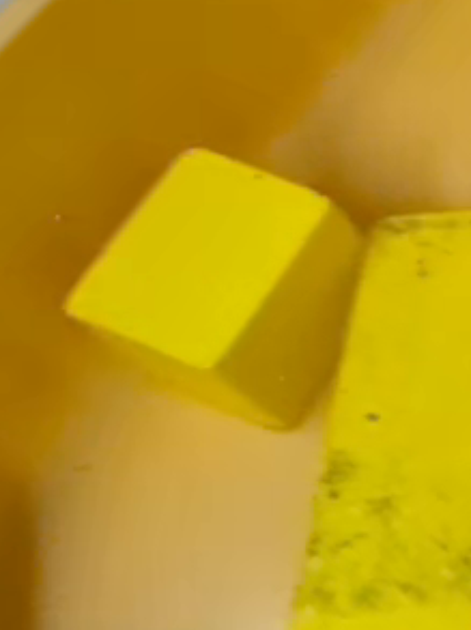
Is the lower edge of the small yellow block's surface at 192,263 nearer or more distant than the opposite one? Nearer.
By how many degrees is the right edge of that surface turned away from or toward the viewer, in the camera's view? Toward by 28°.
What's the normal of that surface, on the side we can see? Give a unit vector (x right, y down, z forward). [-0.42, -0.37, -0.83]
